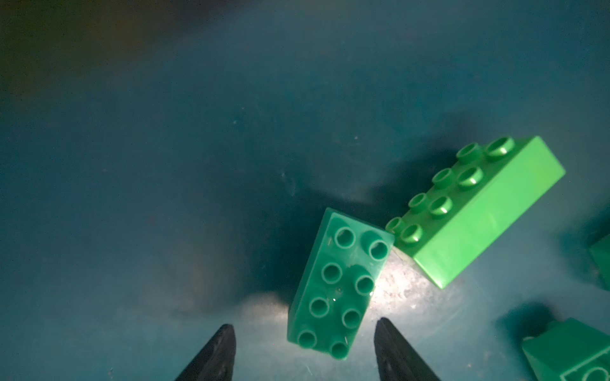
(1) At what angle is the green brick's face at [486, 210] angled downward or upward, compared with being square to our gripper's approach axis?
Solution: Up by 18 degrees.
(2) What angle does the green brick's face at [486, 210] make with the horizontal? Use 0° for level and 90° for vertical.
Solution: 2 degrees.
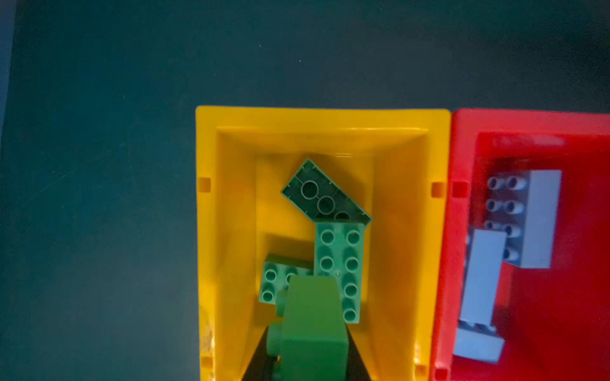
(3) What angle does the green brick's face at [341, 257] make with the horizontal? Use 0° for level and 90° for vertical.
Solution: 4 degrees.
